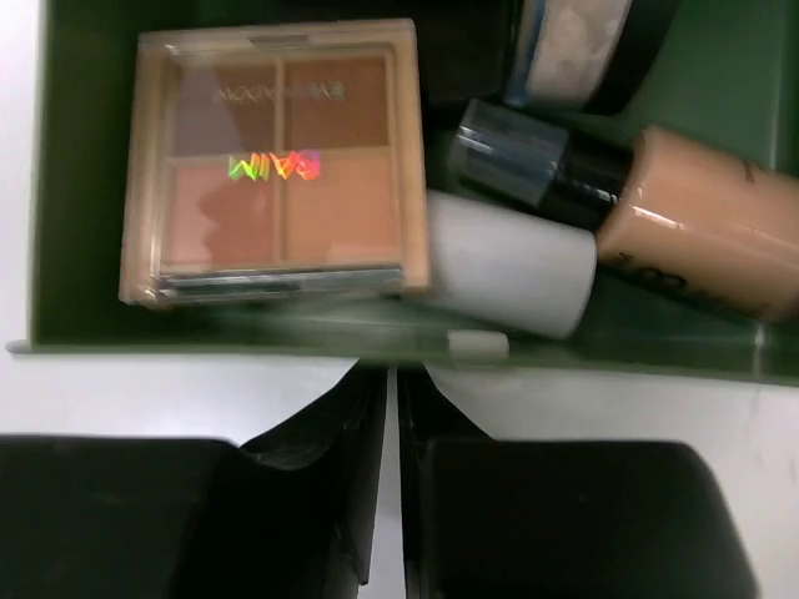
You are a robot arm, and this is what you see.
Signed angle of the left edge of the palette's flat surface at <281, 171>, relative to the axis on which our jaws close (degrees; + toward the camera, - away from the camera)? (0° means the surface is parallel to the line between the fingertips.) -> 0
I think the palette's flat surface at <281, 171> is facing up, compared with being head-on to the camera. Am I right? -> yes
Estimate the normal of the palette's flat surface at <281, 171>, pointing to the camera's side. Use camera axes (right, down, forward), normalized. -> (-0.03, -0.16, -0.99)
